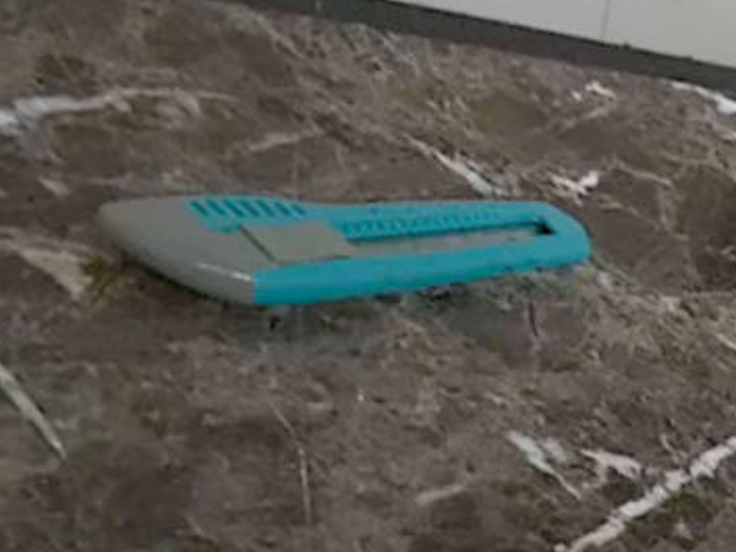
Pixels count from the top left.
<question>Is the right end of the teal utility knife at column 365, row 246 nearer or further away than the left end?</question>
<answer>further away</answer>
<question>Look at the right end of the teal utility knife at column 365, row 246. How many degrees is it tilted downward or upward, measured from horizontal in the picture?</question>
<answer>upward by 2°</answer>
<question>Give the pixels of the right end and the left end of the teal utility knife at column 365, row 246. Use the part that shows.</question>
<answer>column 586, row 239 and column 109, row 255</answer>
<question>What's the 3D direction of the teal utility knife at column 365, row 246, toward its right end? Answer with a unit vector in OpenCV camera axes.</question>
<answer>x=0.72, y=-0.12, z=0.69</answer>
